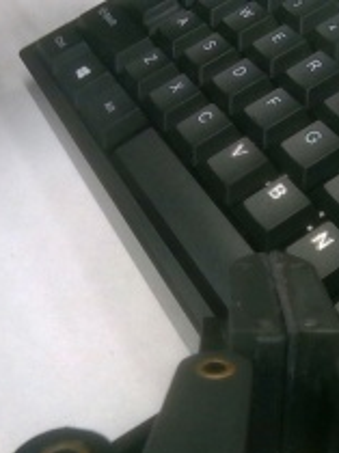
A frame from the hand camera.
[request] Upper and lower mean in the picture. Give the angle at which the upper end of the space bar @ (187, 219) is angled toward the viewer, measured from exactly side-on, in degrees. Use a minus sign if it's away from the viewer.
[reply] -38
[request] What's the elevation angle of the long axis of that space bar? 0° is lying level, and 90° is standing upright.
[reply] 1°
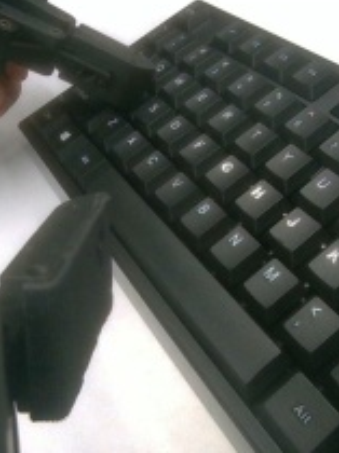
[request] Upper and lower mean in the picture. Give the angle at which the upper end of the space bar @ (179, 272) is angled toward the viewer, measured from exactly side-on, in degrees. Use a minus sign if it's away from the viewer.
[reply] -37
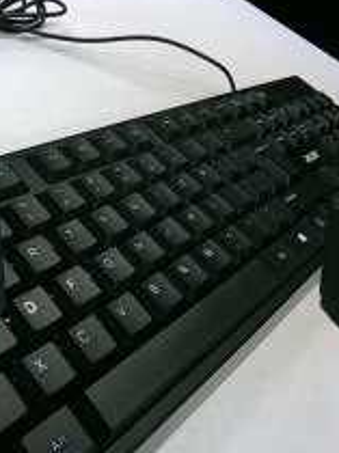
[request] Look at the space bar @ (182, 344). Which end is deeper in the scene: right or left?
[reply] The right end
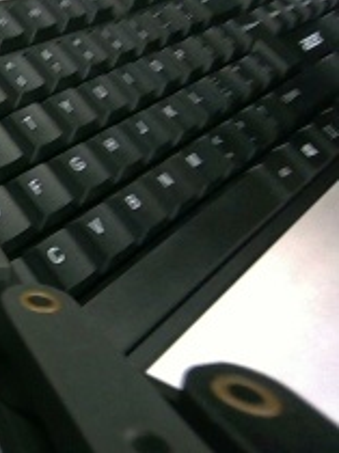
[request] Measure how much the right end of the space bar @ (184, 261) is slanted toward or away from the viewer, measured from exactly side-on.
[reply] Away from the viewer by 53°
